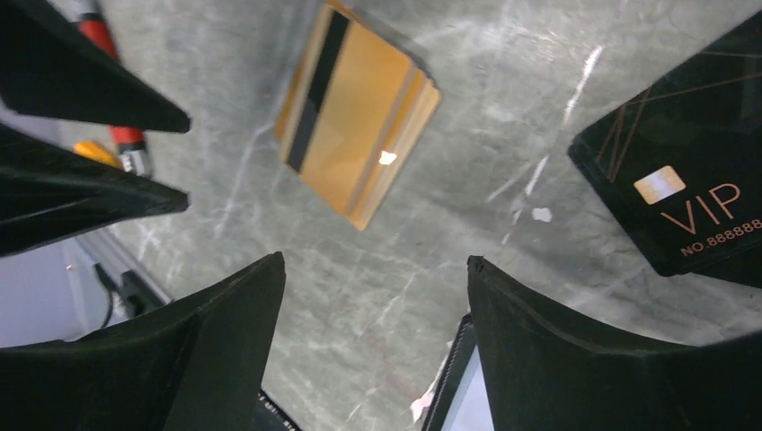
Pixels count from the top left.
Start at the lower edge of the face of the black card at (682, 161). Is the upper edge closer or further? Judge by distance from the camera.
Closer
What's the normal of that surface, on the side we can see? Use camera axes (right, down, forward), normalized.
(-0.60, 0.27, -0.75)
